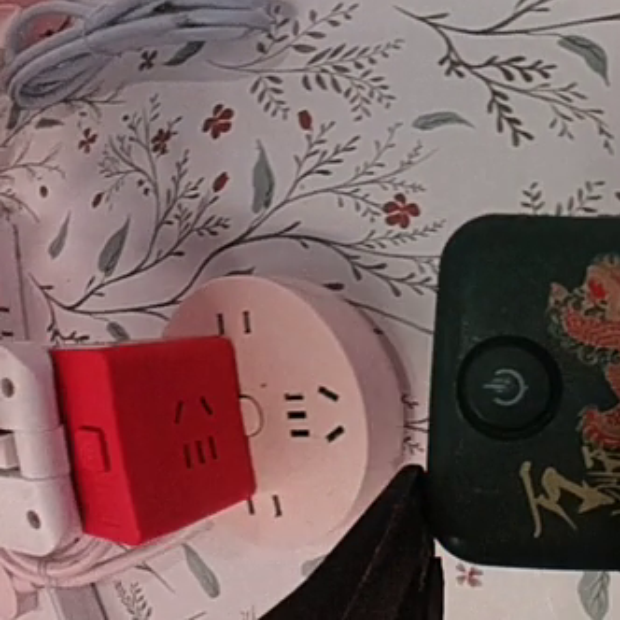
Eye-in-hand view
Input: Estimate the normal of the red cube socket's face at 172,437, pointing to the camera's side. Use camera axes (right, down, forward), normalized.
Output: x=0.83, y=-0.11, z=-0.55
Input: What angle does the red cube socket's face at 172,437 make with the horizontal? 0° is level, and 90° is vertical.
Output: 85°
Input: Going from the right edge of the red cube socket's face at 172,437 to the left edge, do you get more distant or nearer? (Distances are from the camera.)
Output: nearer
